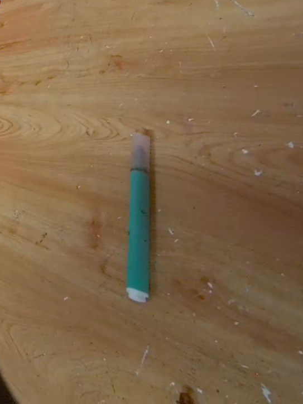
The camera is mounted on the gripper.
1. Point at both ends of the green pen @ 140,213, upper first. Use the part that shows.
141,133 and 138,302
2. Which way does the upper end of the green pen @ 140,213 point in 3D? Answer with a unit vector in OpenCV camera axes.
[0.08, -0.93, 0.35]
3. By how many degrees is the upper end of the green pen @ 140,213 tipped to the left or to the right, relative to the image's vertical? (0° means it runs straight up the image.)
To the right by 1°.
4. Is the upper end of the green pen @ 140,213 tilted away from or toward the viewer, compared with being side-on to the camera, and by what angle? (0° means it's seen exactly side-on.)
Away from the viewer by 19°.
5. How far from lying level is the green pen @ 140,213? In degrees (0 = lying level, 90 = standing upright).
1°.
